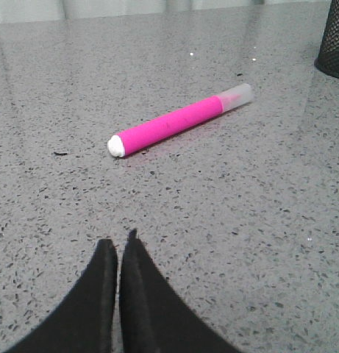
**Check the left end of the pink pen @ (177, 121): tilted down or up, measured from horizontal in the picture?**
down

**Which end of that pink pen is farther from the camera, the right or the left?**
the right end

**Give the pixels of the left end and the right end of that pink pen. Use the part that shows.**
(109, 150) and (252, 90)

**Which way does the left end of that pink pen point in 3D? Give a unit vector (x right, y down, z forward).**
x=-0.74, y=0.38, z=-0.56

